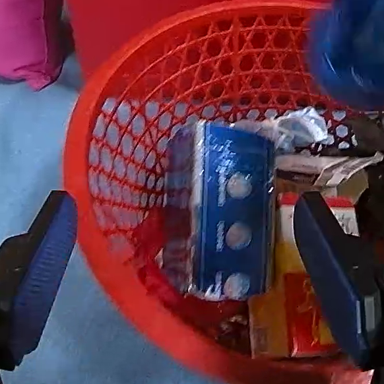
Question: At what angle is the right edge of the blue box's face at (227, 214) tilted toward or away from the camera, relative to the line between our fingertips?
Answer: Away by 5°.

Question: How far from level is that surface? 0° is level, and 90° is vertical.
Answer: 32°.

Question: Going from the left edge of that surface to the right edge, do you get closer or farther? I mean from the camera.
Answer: Farther.

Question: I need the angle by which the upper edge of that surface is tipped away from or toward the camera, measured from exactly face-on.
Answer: Away by 3°.

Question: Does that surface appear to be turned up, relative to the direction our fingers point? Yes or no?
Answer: Yes.

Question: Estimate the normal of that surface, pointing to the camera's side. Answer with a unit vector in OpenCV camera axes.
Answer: x=0.12, y=-0.10, z=-0.99

